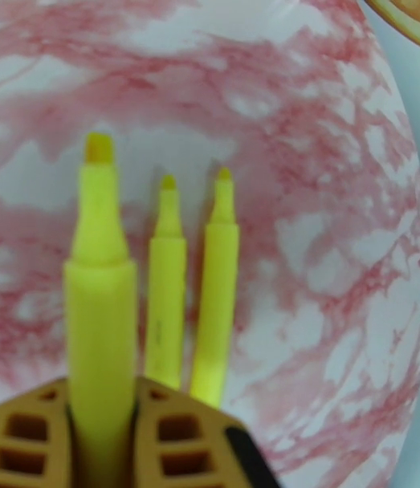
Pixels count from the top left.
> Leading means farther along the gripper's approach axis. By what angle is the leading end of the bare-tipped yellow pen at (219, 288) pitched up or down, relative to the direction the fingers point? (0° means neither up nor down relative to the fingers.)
up by 56 degrees
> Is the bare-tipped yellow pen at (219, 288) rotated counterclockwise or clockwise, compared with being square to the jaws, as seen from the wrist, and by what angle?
clockwise by 6 degrees
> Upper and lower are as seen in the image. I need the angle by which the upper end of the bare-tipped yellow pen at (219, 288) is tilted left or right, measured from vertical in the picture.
right by 4 degrees
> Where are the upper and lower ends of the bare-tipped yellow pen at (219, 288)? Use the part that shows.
(223, 168) and (204, 406)
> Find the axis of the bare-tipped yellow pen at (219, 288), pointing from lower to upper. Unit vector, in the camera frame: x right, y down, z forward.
(0.04, -0.99, 0.09)
